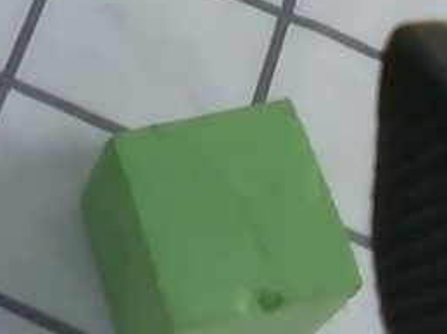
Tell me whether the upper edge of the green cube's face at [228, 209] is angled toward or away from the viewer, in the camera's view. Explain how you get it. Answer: Normal (right, down, forward): (0.25, -0.35, -0.90)
Result: away
